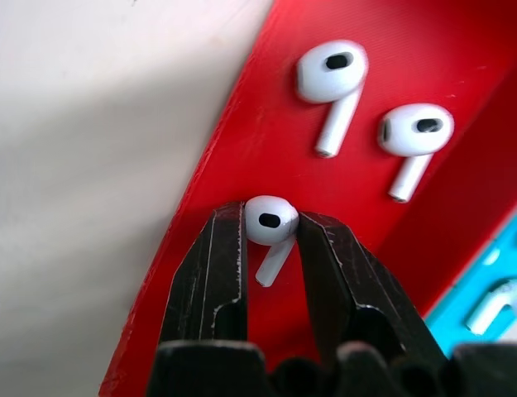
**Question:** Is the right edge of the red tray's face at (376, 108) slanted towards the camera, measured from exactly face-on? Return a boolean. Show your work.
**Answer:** Normal (right, down, forward): (0.10, 0.36, -0.93)
Result: false

